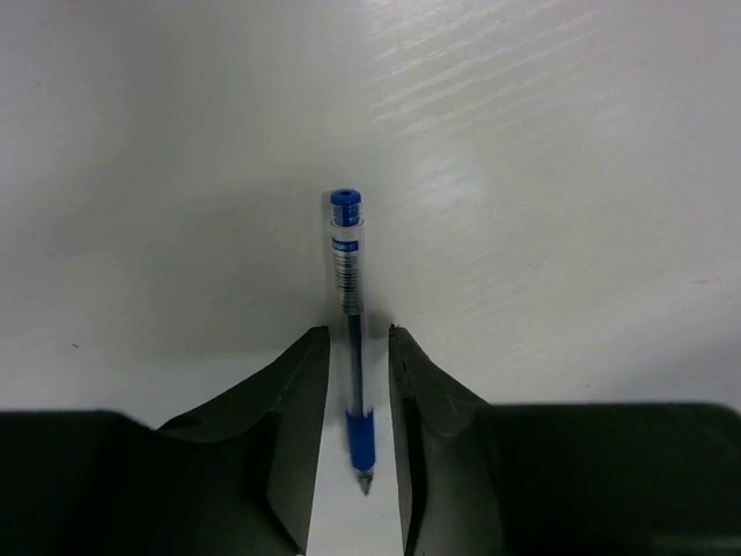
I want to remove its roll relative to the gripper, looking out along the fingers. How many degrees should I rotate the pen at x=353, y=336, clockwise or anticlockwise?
turn it 1 degree clockwise
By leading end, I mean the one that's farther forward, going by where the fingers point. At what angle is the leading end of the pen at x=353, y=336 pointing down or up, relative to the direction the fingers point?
72 degrees up
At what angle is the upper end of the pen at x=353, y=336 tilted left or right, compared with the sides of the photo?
4 degrees left
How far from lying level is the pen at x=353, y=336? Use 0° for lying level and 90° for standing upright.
1 degree
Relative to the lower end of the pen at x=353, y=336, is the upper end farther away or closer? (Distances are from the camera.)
closer
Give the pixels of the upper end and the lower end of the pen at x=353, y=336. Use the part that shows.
x=344, y=189 and x=364, y=495
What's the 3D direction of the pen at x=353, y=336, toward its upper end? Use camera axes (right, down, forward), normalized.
[-0.03, -0.85, -0.52]
